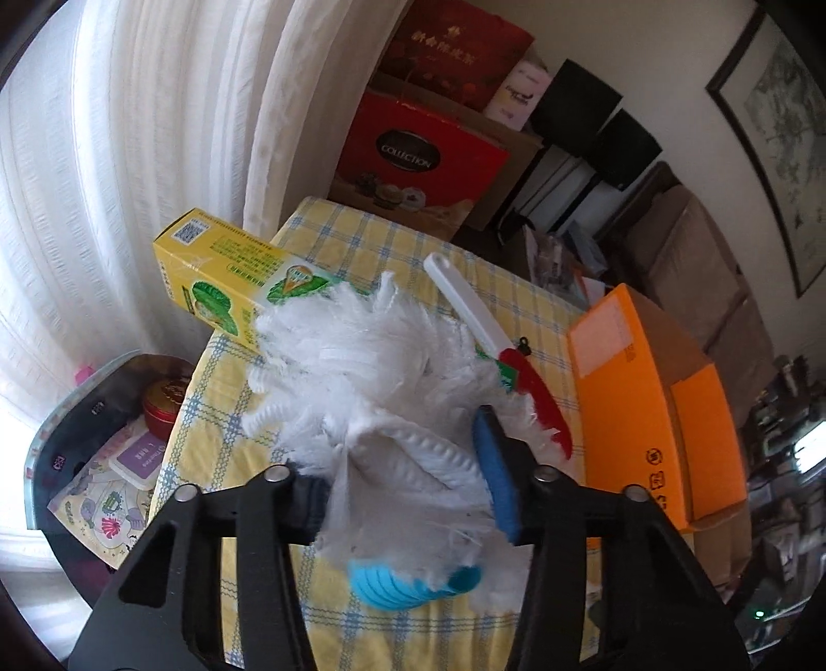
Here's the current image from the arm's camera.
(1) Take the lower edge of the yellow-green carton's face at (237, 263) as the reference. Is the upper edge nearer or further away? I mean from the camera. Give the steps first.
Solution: Normal (right, down, forward): [0.36, -0.51, -0.78]
Result: further away
